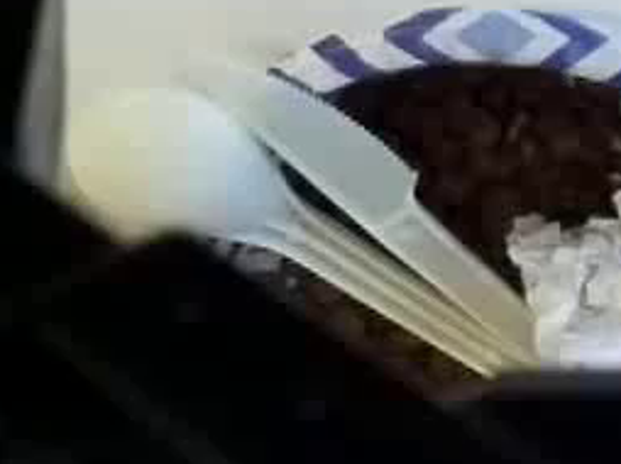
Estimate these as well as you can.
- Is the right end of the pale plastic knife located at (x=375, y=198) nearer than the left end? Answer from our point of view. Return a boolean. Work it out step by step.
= Ends: right (x=541, y=348); left (x=217, y=55)
Axis, left to right (right, down, forward): x=0.61, y=0.52, z=0.59
Result: false
